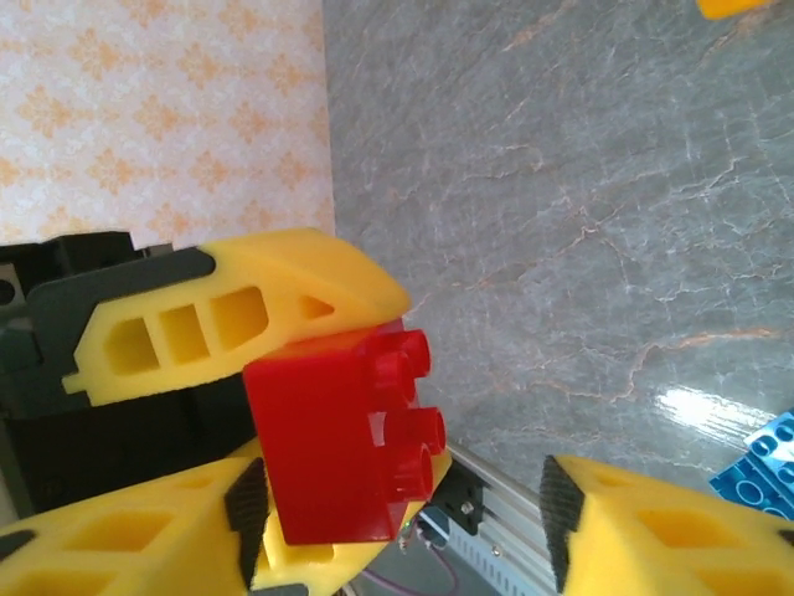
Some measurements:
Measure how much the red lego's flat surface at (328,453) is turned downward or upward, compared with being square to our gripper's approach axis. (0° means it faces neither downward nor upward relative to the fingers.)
15° up.
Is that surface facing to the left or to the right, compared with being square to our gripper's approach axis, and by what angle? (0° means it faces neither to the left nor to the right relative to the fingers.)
15° left.
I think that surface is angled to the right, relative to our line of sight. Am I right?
No.
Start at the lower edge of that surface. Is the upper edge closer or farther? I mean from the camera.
Closer.
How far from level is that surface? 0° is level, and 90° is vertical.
43°.
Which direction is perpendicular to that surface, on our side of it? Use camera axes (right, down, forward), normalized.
[-0.26, 0.20, -0.94]
